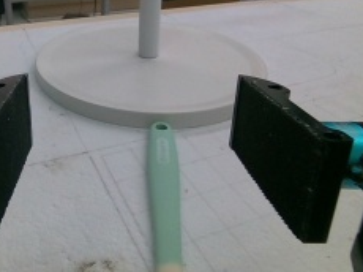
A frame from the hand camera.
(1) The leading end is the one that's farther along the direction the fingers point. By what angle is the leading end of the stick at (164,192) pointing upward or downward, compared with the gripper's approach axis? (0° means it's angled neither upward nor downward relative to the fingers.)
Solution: Upward by 13 degrees
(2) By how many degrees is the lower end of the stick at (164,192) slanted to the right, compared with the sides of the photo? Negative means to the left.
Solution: 3
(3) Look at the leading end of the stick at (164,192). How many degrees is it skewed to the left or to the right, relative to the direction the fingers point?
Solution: To the right by 7 degrees
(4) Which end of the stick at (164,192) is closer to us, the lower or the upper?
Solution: The lower end
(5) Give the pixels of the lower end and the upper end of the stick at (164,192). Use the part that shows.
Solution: (168,271) and (160,122)
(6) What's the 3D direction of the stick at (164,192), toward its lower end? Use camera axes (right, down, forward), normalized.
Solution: x=0.07, y=0.63, z=-0.77
